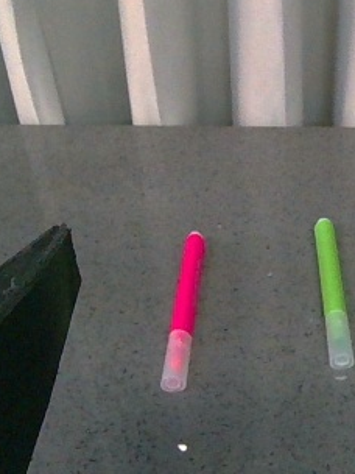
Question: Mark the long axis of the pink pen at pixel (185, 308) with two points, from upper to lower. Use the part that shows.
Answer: (197, 231) and (172, 391)

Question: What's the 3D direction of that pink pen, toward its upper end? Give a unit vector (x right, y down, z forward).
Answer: [0.12, -0.68, 0.73]

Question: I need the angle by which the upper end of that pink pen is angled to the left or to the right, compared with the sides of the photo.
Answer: right by 9°

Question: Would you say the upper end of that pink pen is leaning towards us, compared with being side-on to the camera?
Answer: no

